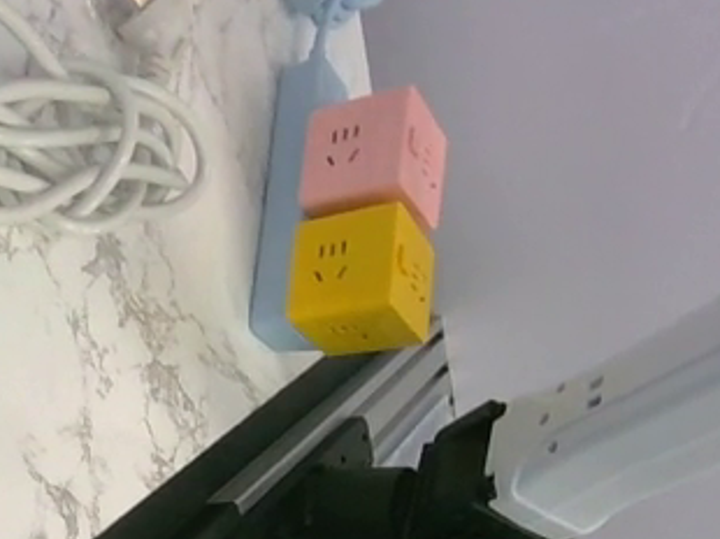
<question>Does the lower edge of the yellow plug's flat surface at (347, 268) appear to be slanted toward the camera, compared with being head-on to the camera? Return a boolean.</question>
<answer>True</answer>
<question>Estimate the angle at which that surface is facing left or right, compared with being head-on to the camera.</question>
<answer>26° left.</answer>
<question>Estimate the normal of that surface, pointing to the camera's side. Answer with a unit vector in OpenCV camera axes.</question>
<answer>[-0.39, -0.39, -0.84]</answer>
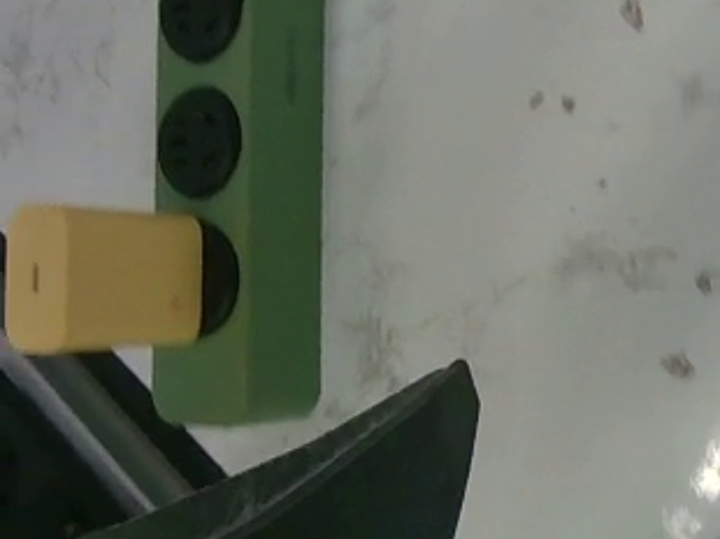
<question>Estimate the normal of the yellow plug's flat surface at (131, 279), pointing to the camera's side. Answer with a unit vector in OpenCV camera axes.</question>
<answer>[0.72, -0.02, -0.70]</answer>
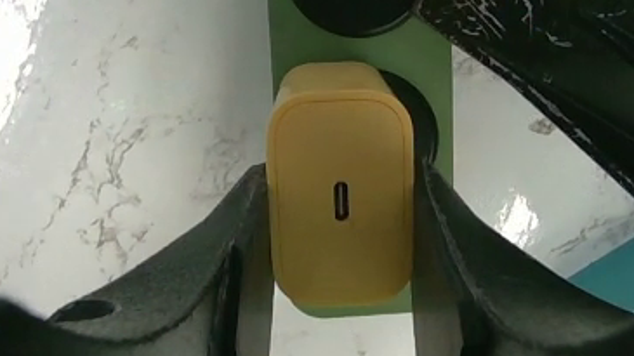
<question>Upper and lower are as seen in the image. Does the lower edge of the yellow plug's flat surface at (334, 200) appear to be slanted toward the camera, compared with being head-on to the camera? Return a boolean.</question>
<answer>False</answer>
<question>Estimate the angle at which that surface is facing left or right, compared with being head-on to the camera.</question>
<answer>1° left.</answer>
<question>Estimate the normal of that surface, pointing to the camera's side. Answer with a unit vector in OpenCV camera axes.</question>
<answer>[-0.04, 0.40, -0.92]</answer>
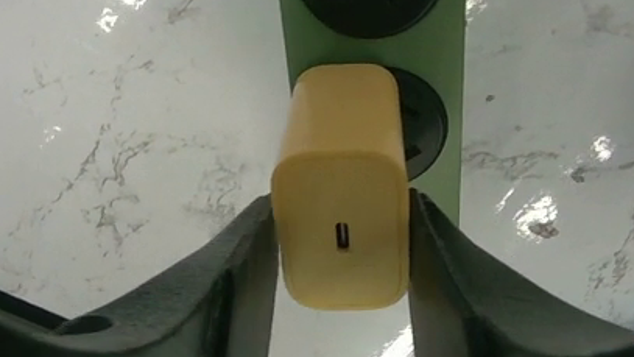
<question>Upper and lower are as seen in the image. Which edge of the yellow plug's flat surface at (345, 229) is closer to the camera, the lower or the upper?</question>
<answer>Upper.</answer>
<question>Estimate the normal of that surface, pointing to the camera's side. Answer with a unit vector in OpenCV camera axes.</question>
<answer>[-0.05, 0.54, -0.84]</answer>
